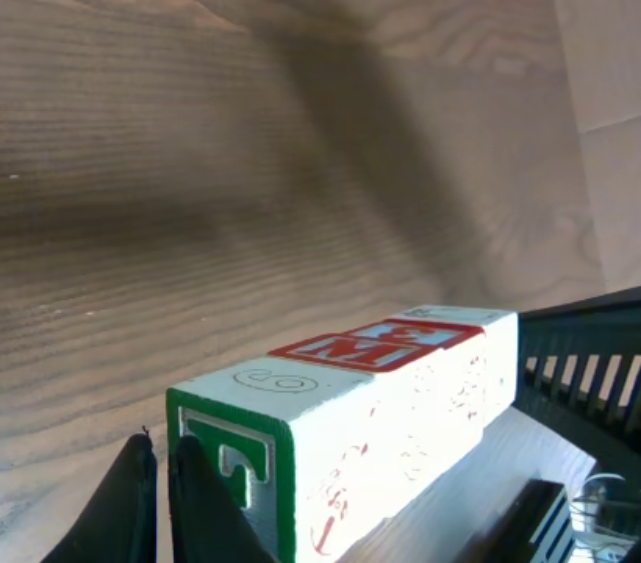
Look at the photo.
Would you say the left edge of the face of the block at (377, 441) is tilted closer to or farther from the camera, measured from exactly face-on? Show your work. Normal (right, down, forward): x=0.83, y=0.06, z=-0.55
Result: closer
